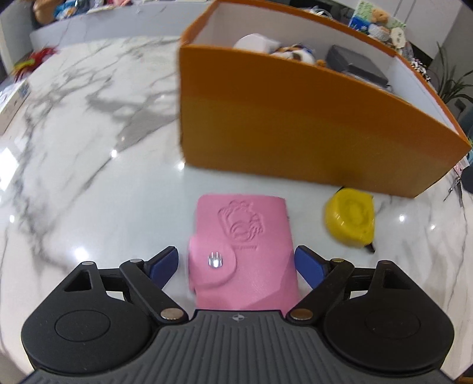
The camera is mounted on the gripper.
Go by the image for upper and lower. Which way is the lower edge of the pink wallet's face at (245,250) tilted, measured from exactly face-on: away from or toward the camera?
Toward the camera
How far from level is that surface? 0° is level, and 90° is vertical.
8 deg
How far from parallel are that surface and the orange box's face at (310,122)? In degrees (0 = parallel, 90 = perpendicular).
85 deg
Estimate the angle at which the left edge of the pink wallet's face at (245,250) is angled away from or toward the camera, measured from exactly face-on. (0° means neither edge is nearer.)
Toward the camera by 6 deg
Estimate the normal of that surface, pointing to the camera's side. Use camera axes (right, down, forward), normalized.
(0.07, -0.60, -0.80)
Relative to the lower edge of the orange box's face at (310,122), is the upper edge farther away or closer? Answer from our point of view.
Closer
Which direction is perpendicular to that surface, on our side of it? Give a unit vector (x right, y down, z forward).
(-0.04, 0.85, -0.52)
